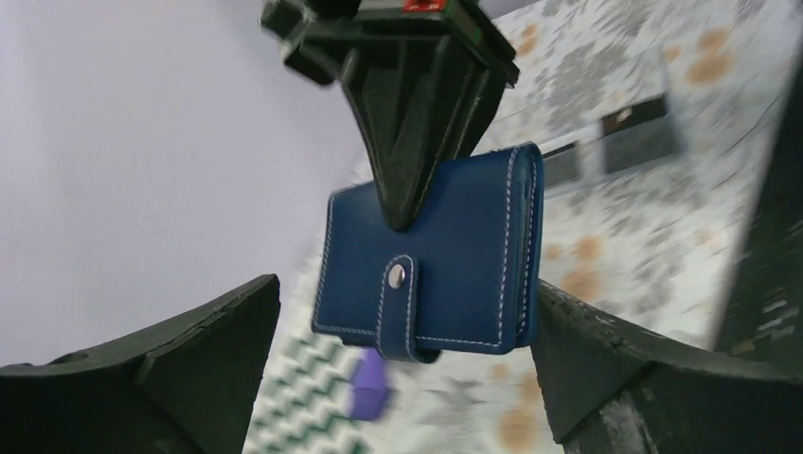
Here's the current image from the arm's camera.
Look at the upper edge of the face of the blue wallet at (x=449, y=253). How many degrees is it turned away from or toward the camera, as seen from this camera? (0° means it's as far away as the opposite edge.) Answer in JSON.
{"direction": "away", "degrees": 11}

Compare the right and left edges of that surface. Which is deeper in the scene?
Left

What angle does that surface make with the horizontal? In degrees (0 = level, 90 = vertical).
19 degrees

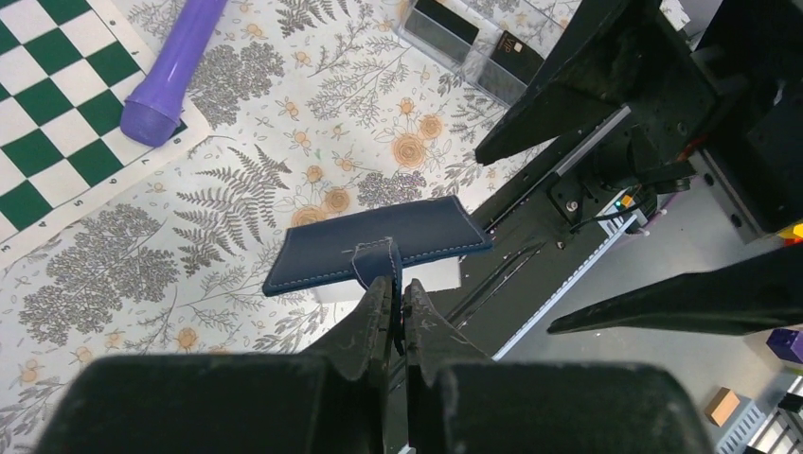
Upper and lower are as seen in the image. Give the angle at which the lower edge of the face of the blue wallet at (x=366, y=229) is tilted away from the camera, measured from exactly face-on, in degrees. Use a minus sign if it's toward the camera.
-67

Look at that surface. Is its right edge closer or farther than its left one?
Closer

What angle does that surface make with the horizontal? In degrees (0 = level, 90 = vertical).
67 degrees

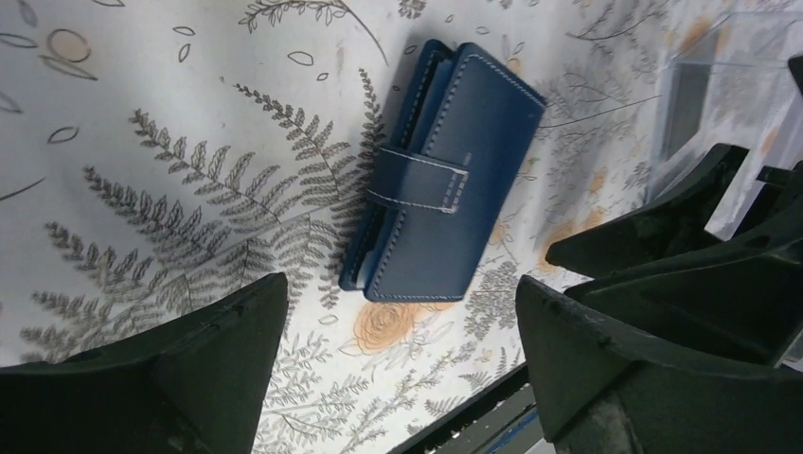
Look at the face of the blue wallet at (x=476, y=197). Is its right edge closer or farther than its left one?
Farther

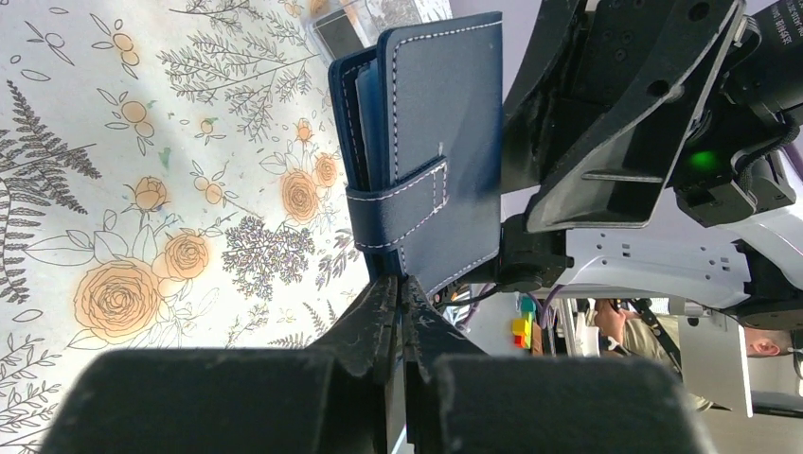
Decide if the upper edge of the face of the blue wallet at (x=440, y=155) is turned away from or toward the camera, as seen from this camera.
Toward

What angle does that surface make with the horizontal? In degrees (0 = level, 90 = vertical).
25 degrees

